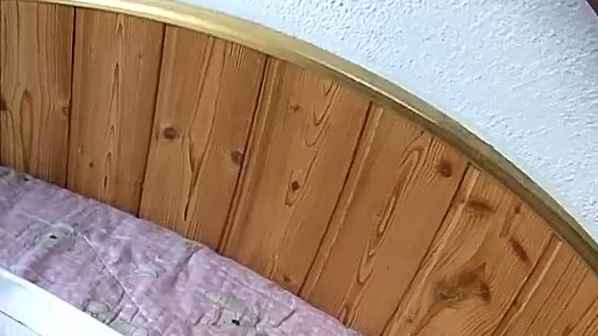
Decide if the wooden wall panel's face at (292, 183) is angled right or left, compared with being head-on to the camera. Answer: Left.
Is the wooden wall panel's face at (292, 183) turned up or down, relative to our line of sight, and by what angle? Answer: Down by 15°.
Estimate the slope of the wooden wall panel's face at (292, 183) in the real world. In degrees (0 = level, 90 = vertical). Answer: 89°.
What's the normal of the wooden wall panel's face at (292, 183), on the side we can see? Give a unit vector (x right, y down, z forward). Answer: x=-0.20, y=0.22, z=-0.96
